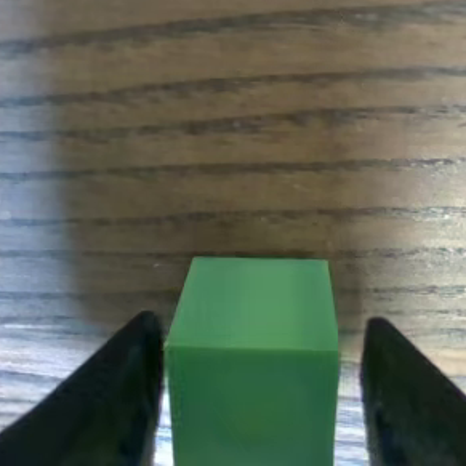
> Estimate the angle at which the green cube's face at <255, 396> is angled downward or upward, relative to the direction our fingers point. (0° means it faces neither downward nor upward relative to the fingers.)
up by 12 degrees
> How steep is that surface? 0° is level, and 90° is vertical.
4 degrees
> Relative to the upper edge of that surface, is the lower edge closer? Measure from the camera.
no
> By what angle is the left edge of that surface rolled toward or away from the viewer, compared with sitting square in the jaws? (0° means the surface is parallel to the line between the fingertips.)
toward by 2 degrees
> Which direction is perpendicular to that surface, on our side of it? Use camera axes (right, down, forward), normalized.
(-0.02, 0.38, -0.93)
